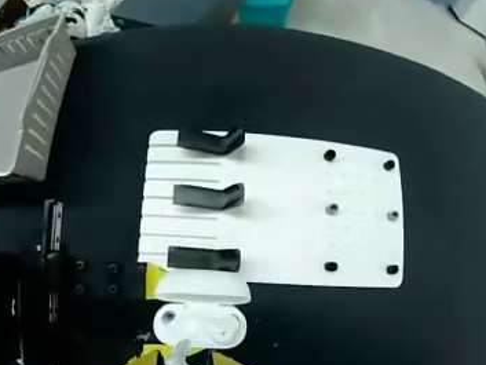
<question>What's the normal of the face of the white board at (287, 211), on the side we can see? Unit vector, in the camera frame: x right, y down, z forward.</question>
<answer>(0.07, -0.28, -0.96)</answer>
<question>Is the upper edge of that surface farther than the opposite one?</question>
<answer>Yes.</answer>
